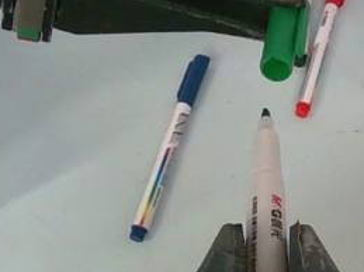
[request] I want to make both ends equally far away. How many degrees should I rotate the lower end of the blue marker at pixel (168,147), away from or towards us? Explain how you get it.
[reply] Ends: lower (135,241); upper (202,54)
Axis, upper to lower (right, down, forward): x=-0.29, y=0.83, z=-0.48
Result: Turn it away from us by 28 degrees.
